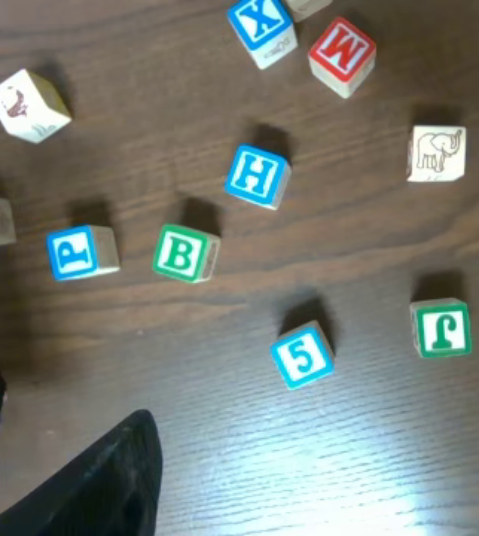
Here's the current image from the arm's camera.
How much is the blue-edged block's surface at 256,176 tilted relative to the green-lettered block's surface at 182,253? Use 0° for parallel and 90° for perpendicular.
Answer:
1°
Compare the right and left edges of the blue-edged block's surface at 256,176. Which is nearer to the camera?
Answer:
the right edge
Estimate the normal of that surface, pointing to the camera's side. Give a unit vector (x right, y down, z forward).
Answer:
x=-0.23, y=0.02, z=-0.97
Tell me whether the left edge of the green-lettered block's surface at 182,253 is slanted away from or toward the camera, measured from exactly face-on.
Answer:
away from the camera
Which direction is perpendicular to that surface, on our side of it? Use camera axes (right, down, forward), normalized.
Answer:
x=-0.22, y=0.03, z=-0.97
